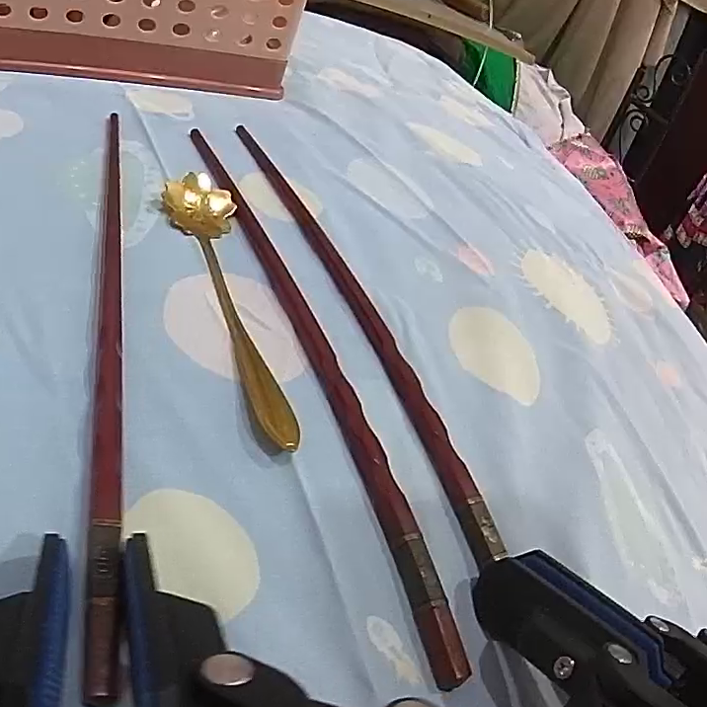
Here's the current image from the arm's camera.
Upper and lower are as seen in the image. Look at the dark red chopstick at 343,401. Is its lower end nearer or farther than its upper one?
Nearer.
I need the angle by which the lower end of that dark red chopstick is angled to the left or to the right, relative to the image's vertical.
To the right by 26 deg.
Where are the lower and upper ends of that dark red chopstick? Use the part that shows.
457,686 and 192,131
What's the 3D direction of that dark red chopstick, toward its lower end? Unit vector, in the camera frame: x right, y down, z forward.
(0.41, 0.74, -0.53)
